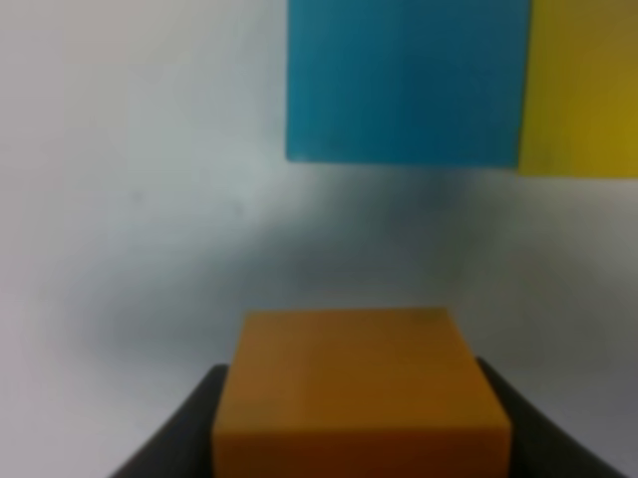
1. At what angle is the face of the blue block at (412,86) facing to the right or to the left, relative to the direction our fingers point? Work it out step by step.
Normal (right, down, forward): [-0.05, 0.17, -0.99]
Fingers: [-0.03, -0.38, 0.92]
Result: To the left by 5 degrees.
